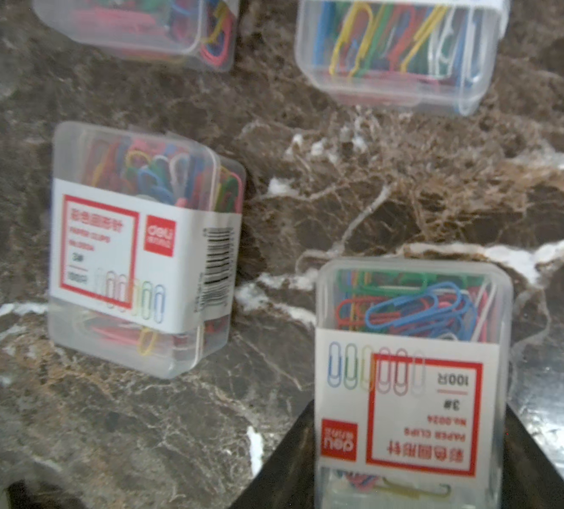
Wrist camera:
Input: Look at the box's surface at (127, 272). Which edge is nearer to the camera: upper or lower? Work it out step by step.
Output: Normal (right, down, forward): [-0.53, 0.10, -0.84]
Result: The upper edge.
